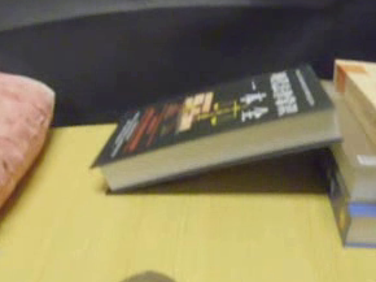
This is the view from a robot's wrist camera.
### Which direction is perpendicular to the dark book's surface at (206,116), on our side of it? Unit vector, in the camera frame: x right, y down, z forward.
x=-0.35, y=-0.85, z=-0.40

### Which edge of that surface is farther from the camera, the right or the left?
left

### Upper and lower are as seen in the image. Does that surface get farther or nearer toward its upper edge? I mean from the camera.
farther

